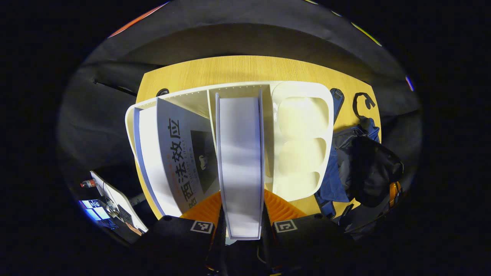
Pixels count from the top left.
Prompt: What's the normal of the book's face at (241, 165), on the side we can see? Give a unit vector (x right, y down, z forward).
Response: x=0.03, y=0.01, z=-1.00

